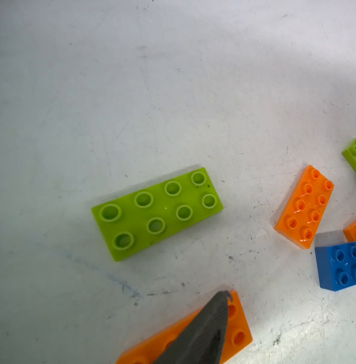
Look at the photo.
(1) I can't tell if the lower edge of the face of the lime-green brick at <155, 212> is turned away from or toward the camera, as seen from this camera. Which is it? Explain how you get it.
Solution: Normal (right, down, forward): (0.00, -0.29, -0.96)
Result: Toward.
